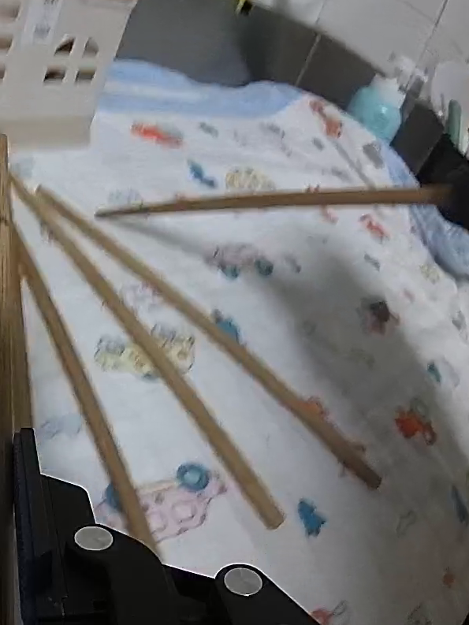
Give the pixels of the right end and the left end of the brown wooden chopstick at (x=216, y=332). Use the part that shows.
(x=378, y=487) and (x=37, y=191)

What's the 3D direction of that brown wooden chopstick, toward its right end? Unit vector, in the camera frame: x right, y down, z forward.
x=0.77, y=0.63, z=0.04

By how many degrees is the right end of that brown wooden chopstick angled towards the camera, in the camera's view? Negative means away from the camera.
-3

